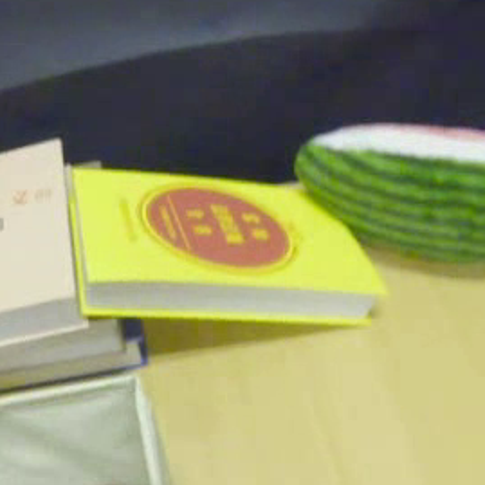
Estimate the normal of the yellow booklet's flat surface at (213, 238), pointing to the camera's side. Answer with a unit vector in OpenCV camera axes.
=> (0.30, -0.79, -0.53)
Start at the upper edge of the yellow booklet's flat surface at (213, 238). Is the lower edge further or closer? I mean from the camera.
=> closer
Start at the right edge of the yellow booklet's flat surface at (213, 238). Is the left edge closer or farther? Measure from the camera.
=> closer
